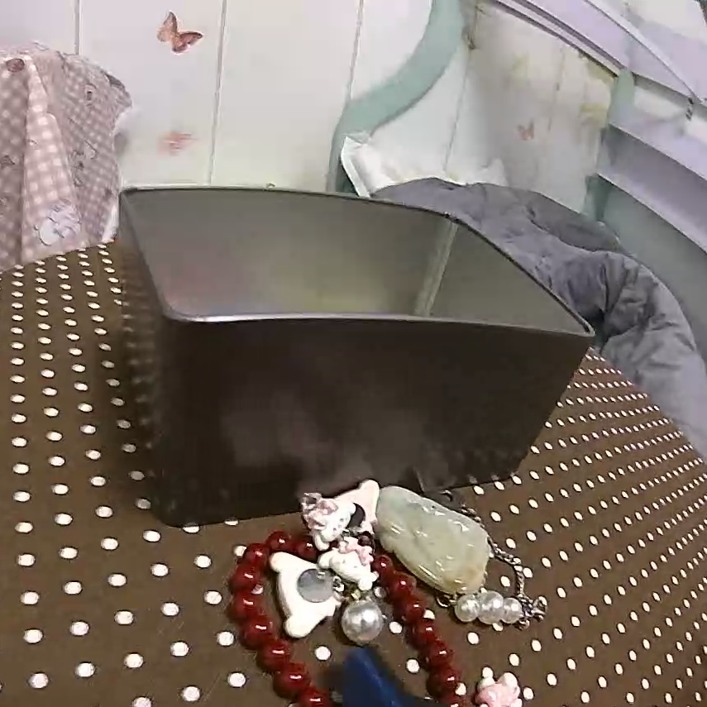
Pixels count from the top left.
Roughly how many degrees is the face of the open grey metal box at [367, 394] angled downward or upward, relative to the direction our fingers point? 37° downward
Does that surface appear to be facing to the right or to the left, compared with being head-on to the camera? to the right
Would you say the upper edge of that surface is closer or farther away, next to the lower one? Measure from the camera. closer
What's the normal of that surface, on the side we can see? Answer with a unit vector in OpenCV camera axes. x=0.43, y=0.57, z=-0.70
